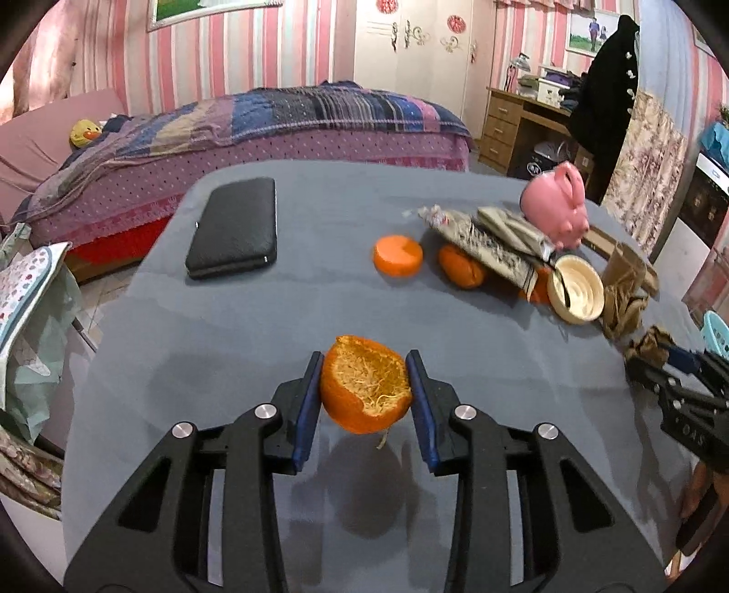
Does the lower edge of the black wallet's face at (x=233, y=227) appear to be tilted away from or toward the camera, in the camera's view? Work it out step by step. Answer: Normal (right, down, forward): [0.06, -0.67, -0.74]
Result: toward
